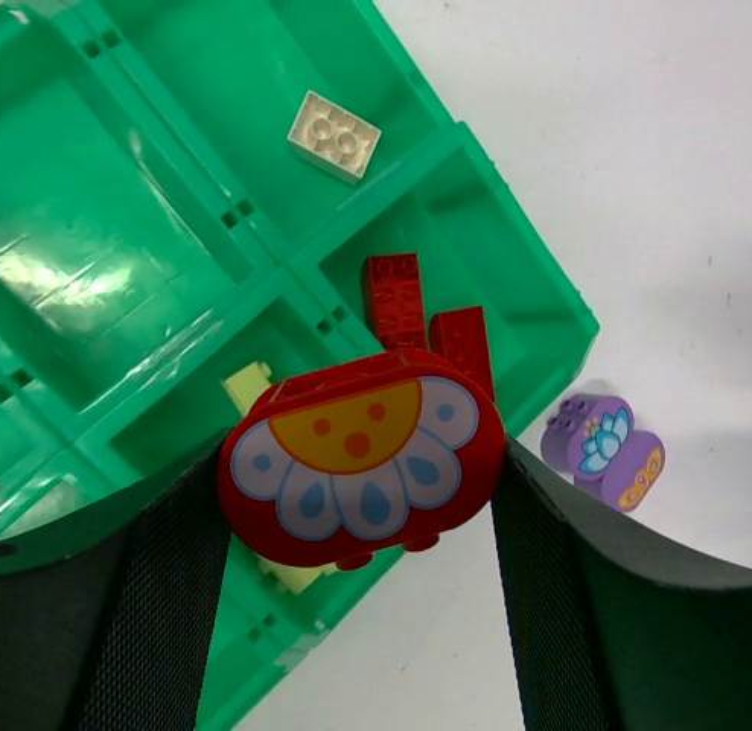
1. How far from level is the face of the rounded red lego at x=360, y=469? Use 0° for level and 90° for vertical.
14 deg.
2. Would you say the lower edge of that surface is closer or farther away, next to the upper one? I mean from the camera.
Farther away.
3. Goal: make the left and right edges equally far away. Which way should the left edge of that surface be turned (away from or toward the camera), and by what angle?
Turn it away from the camera by 3 deg.
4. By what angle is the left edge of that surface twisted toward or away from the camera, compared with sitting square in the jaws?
Toward the camera by 6 deg.
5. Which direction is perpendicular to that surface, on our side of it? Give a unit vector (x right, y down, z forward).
(0.08, 0.08, -0.99)
